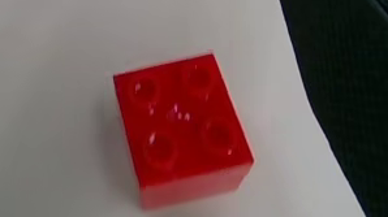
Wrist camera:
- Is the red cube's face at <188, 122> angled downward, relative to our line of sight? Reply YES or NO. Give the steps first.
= Normal (right, down, forward): [0.04, -0.25, -0.97]
Result: NO
